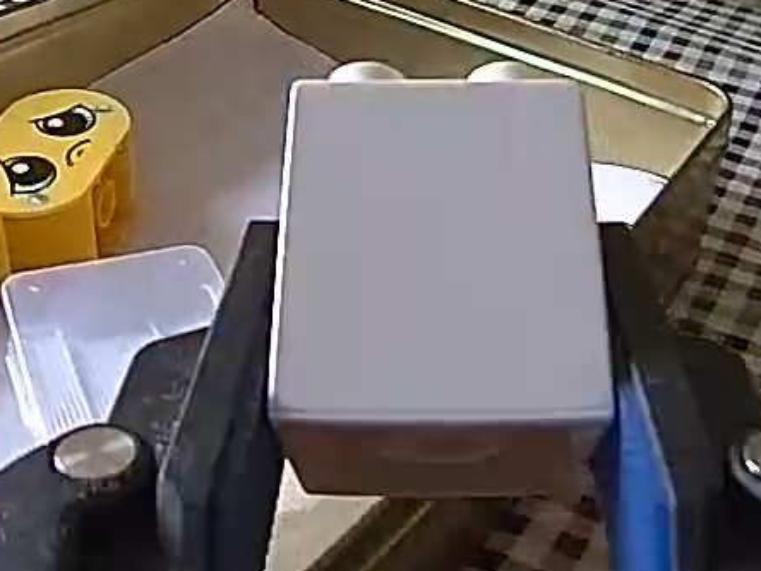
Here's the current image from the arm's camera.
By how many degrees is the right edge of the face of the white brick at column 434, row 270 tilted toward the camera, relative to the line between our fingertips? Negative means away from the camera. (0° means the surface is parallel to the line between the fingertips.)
0
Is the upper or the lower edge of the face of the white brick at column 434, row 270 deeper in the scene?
upper
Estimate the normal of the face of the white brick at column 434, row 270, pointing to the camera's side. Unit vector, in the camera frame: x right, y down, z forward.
(-0.03, -0.39, -0.92)
